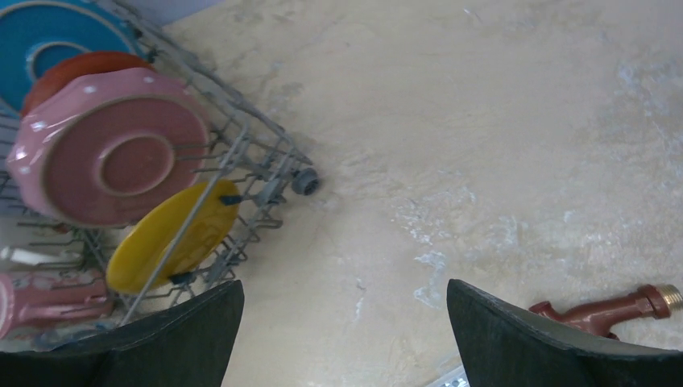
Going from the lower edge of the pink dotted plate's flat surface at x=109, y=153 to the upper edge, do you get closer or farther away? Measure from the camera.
closer
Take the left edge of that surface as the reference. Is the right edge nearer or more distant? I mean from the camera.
more distant
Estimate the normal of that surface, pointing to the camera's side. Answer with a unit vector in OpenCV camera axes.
x=0.71, y=0.59, z=-0.38
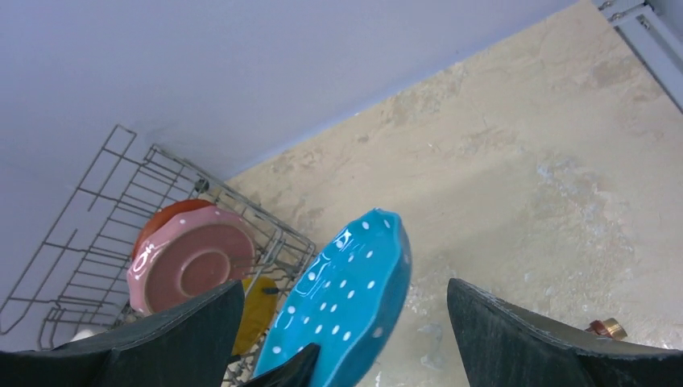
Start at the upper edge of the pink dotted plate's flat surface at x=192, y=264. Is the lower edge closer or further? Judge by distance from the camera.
further
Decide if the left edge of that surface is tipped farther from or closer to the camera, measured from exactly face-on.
closer
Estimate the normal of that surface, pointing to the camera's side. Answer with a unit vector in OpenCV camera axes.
x=0.70, y=0.33, z=-0.63
